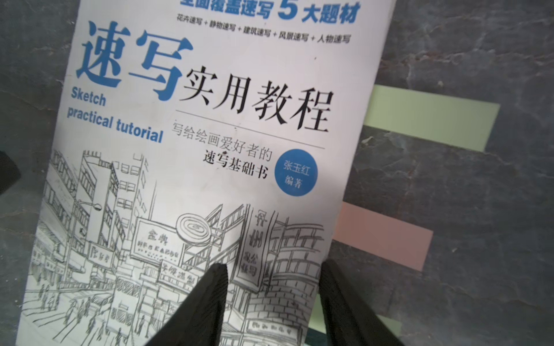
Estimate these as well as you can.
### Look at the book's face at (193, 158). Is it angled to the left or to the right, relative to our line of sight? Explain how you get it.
Normal (right, down, forward): [-0.14, 0.05, -0.99]
Result: Left

